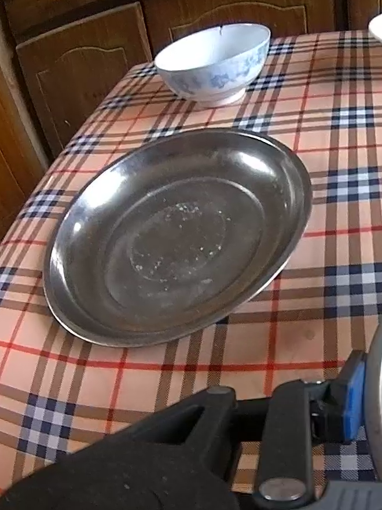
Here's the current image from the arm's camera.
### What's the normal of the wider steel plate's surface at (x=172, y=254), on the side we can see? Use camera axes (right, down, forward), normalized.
(-0.32, -0.65, -0.69)

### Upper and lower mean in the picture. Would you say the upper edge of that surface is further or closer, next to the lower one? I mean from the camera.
further

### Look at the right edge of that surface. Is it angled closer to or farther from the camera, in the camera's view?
closer

